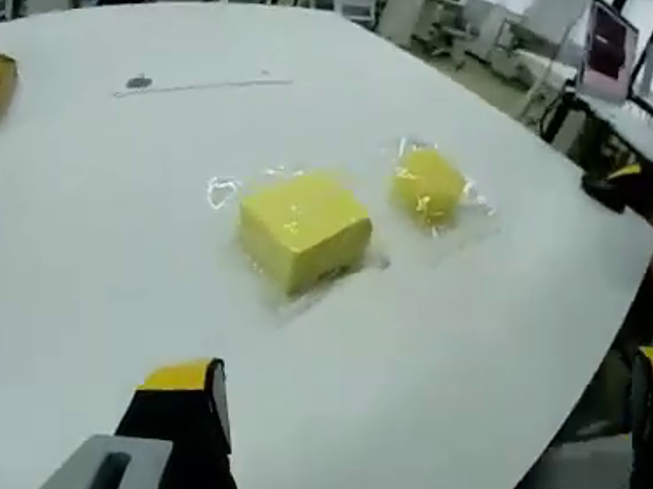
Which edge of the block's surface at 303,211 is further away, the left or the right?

Right.

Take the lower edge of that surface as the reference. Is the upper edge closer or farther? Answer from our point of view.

Farther.

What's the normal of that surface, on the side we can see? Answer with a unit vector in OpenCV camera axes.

x=0.18, y=-0.71, z=-0.69

